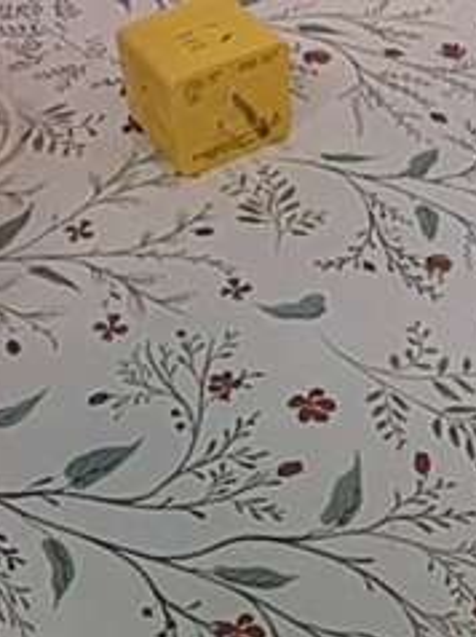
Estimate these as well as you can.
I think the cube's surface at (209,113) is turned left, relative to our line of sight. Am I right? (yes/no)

No

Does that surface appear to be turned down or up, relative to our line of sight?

Down

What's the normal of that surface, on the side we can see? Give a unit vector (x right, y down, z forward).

(0.49, 0.64, -0.59)

